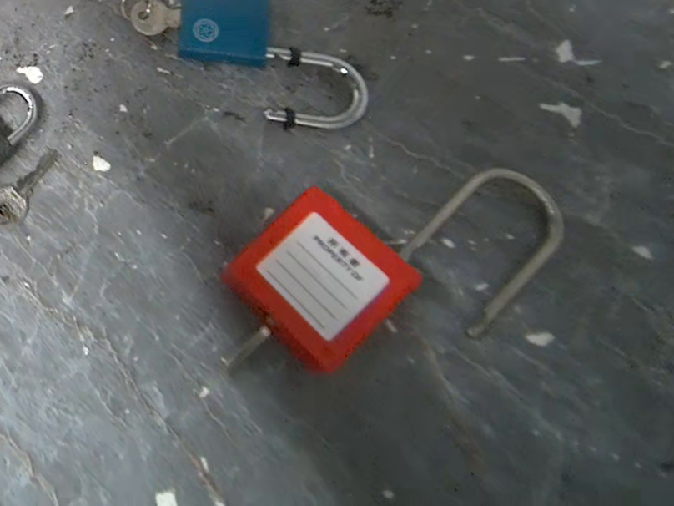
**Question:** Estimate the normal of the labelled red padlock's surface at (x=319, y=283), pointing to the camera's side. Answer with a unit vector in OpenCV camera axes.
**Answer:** (0.29, -0.20, -0.94)

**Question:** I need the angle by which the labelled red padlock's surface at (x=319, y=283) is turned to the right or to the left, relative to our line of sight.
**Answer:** 16° to the right

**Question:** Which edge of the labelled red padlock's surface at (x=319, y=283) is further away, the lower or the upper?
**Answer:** The upper edge

